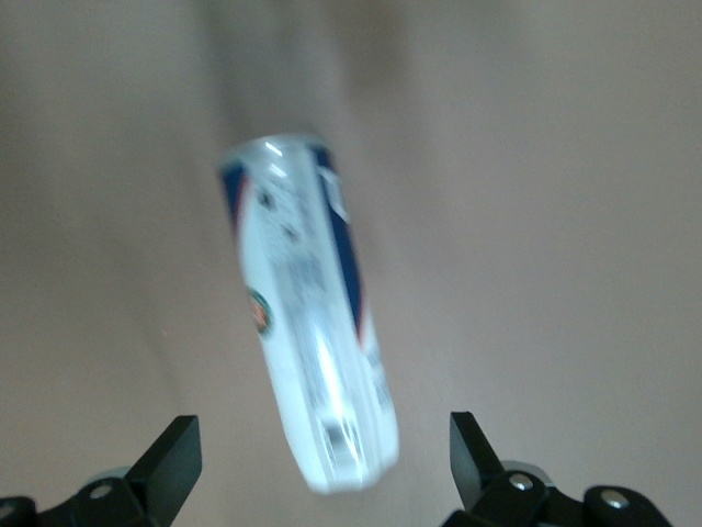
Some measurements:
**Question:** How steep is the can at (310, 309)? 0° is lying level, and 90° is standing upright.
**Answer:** 1°

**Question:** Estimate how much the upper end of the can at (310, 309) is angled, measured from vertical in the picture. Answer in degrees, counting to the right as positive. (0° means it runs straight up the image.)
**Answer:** -13

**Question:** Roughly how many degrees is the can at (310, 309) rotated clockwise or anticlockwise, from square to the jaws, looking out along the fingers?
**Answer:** 12° anticlockwise

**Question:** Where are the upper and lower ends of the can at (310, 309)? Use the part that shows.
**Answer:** (270, 136) and (352, 491)

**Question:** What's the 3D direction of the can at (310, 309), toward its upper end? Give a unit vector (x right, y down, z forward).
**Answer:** (-0.22, -0.98, -0.03)

